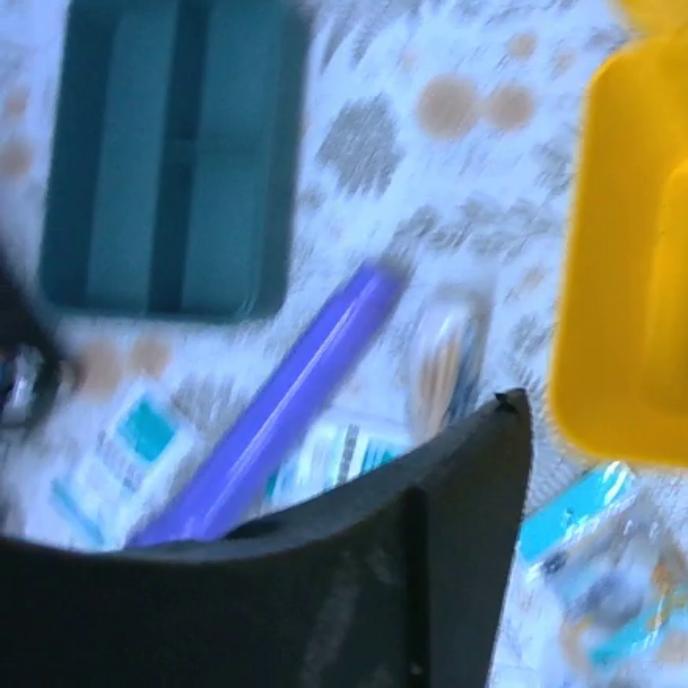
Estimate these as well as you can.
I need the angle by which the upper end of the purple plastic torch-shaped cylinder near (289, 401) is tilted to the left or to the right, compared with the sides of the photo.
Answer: 37° to the right
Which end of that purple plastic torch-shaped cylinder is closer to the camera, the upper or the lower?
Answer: the upper end
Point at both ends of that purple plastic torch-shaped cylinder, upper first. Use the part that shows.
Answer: (390, 265) and (168, 562)
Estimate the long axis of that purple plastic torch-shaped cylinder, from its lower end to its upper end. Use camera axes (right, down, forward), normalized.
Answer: (0.54, -0.79, -0.29)
